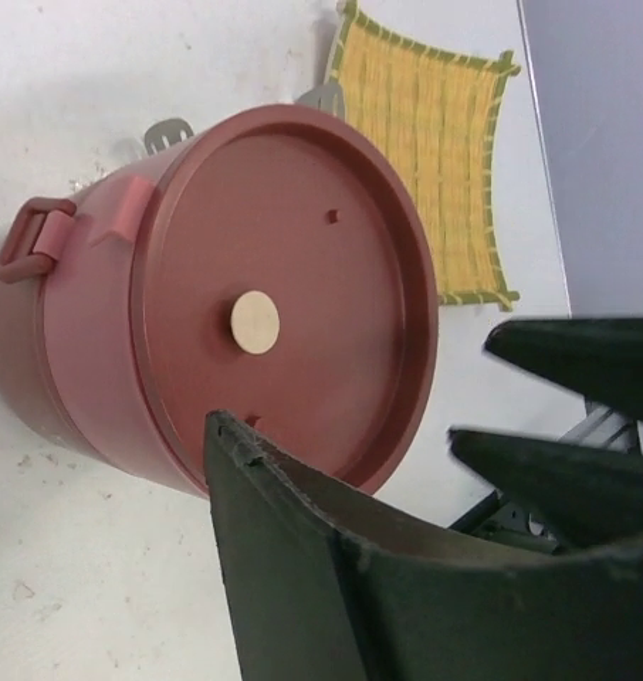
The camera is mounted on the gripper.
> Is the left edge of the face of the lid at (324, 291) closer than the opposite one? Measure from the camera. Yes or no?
yes
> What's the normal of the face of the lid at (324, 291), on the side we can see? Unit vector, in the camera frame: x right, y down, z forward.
x=0.77, y=0.01, z=-0.64
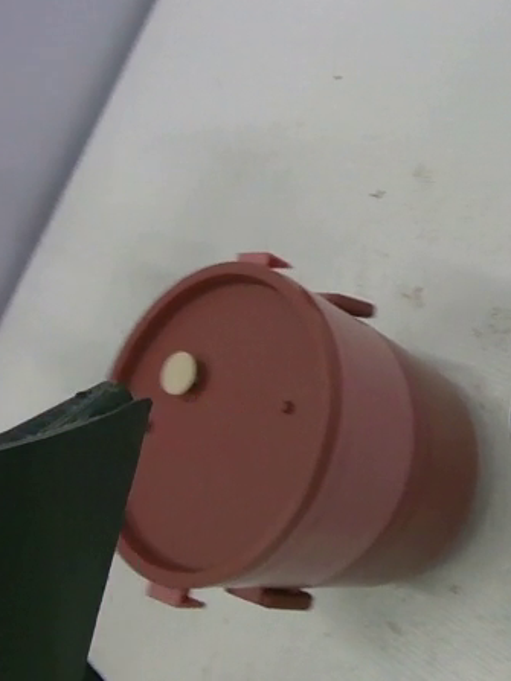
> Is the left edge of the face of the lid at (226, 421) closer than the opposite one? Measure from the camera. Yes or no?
no
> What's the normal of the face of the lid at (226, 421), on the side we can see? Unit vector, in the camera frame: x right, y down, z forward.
x=-0.65, y=-0.27, z=-0.71
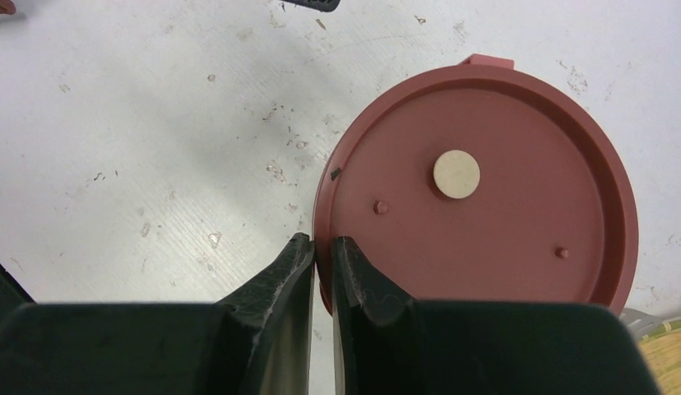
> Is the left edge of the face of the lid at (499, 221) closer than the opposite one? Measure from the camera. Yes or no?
yes
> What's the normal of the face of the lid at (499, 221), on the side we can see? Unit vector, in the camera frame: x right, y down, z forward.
x=0.08, y=-0.02, z=-1.00
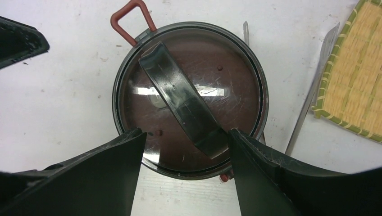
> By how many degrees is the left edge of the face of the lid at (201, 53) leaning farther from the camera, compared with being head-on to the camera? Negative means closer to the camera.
4
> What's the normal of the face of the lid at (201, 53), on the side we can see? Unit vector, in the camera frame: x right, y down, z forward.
x=-0.13, y=0.00, z=-0.99
